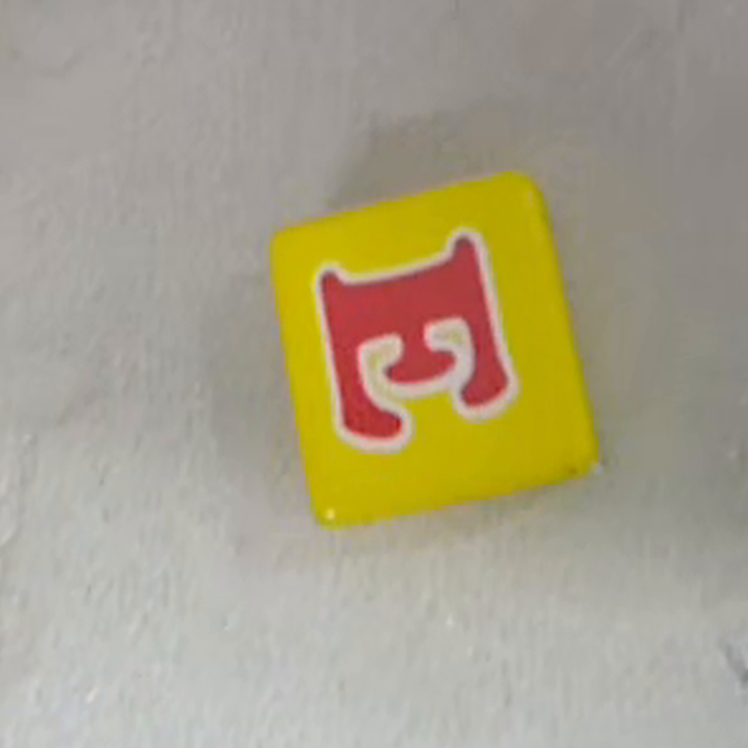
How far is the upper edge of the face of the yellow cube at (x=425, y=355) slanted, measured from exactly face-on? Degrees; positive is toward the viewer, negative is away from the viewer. -2
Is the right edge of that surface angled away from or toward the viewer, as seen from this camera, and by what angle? Toward the viewer by 8 degrees.
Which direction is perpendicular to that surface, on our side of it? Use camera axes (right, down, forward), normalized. (-0.17, -0.02, -0.98)
